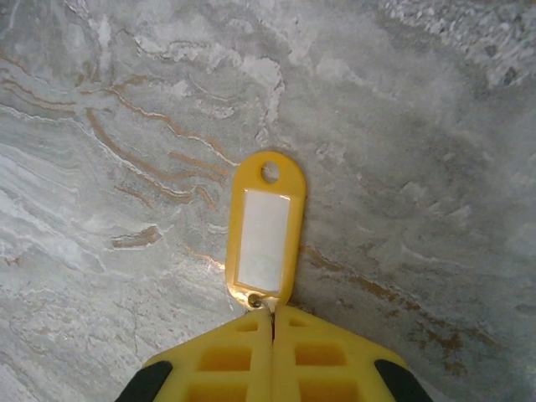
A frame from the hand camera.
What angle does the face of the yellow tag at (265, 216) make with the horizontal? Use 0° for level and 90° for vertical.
1 degree
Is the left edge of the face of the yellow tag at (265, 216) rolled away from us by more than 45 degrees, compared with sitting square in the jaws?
no
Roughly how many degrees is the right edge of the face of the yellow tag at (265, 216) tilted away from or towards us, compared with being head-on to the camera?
24 degrees towards
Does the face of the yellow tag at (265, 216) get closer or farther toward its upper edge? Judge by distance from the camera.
closer
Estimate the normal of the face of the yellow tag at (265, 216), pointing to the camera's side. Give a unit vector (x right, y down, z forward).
[-0.39, 0.16, -0.91]
